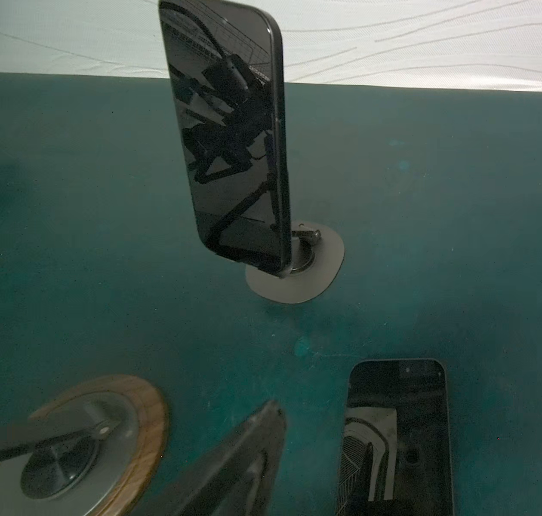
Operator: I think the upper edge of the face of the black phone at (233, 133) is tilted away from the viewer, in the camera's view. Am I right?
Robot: No.
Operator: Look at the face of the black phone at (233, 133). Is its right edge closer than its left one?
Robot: Yes.
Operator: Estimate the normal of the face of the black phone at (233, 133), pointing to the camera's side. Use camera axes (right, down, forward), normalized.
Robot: x=-0.60, y=0.44, z=-0.67
